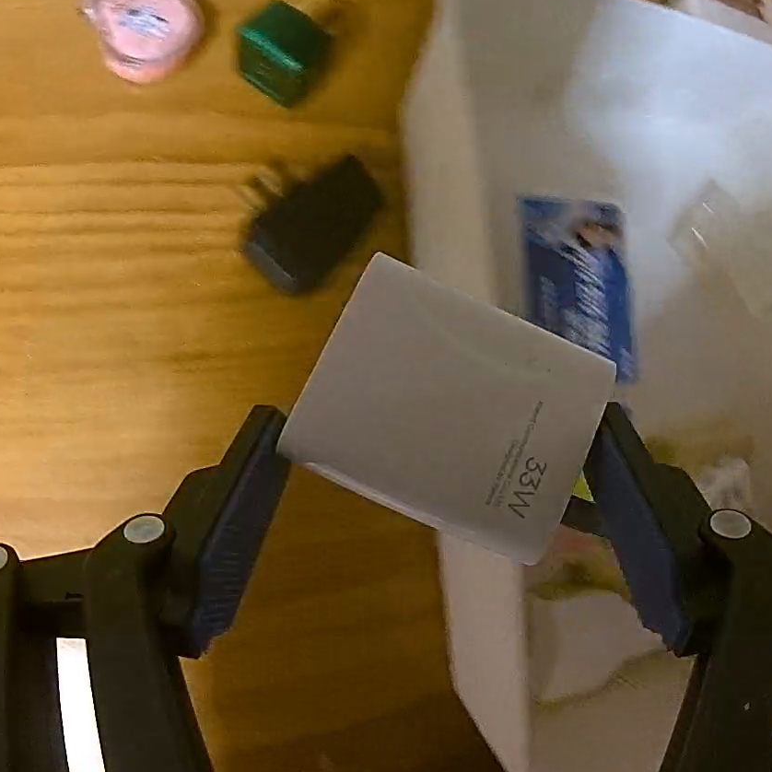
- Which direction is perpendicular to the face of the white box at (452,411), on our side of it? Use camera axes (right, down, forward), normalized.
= x=0.04, y=-0.03, z=-1.00
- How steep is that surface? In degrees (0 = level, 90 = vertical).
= 11 degrees
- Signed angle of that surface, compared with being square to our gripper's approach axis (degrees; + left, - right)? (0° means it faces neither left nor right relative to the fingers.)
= -7
